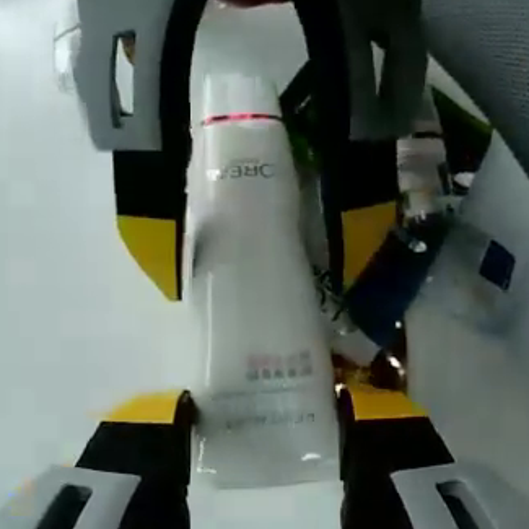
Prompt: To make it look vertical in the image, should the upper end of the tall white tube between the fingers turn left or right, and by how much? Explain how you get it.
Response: Ends: upper <236, 73>; lower <273, 485>
Result: turn it right by 5°

